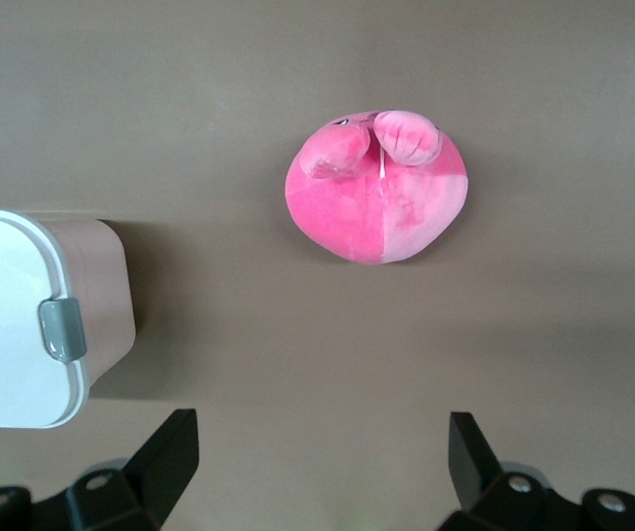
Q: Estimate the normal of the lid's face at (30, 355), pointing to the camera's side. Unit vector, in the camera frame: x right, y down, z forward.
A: x=-0.16, y=0.23, z=-0.96
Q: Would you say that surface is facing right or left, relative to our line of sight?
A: left
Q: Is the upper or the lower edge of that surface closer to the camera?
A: upper
